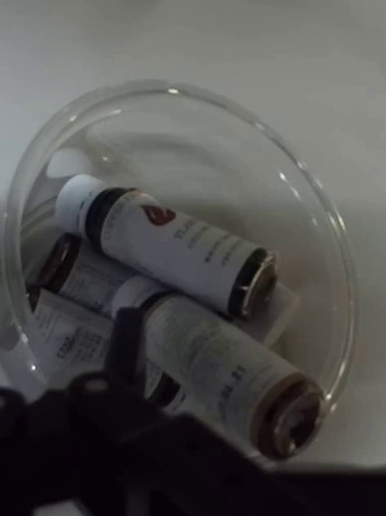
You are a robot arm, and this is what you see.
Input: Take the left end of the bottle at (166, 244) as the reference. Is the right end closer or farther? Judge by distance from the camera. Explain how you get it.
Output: Ends: right (270, 296); left (60, 192)
Axis, left to right (right, down, forward): x=0.87, y=0.43, z=-0.26
Result: Closer.
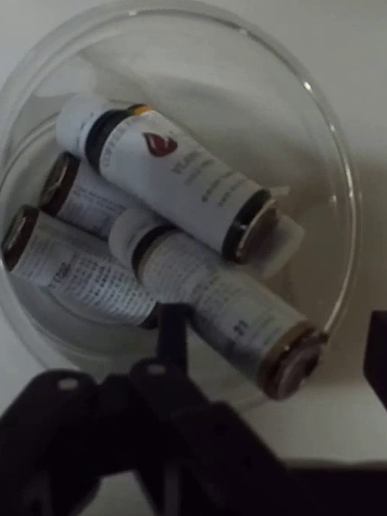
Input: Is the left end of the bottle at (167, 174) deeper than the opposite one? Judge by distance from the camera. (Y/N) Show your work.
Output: Ends: left (63, 107); right (267, 238)
Axis, right to left (right, down, forward): x=-0.81, y=-0.55, z=0.22
Result: Y
